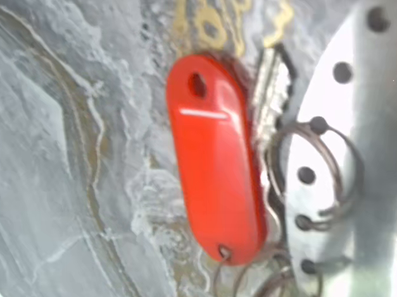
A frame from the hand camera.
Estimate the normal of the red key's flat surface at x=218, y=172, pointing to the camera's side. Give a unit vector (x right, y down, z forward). x=-0.59, y=0.35, z=-0.72
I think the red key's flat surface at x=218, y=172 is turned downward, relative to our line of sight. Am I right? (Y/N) Y
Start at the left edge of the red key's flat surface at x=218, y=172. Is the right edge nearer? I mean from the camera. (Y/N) Y
